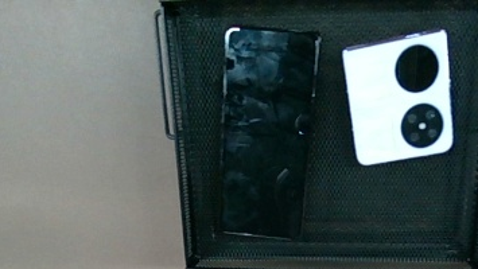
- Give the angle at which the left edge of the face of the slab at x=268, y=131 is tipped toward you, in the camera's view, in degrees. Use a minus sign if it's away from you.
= -7
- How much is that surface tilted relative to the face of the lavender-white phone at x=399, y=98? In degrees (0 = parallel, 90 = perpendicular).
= 3 degrees
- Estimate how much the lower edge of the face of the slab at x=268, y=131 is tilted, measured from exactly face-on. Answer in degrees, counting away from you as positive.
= 2
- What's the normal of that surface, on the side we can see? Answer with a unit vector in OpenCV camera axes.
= x=-0.17, y=0.05, z=-0.98
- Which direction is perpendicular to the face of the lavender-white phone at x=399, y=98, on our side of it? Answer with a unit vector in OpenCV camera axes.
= x=-0.23, y=0.04, z=-0.97
